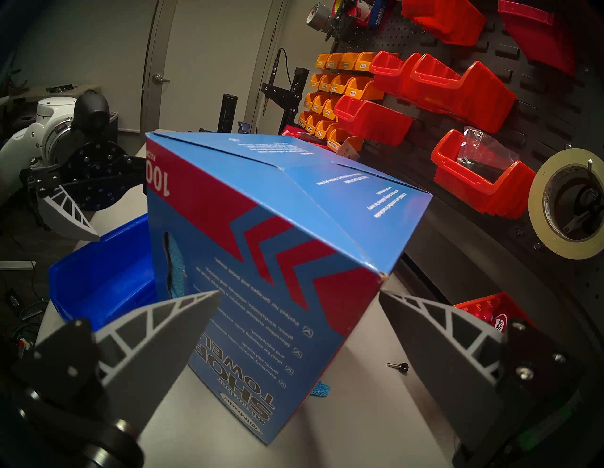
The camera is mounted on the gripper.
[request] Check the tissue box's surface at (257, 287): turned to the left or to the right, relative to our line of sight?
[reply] left
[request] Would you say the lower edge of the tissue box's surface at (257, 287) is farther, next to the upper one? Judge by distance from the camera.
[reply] yes
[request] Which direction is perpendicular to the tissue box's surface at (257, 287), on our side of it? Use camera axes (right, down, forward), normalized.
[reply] x=-0.54, y=0.31, z=-0.78
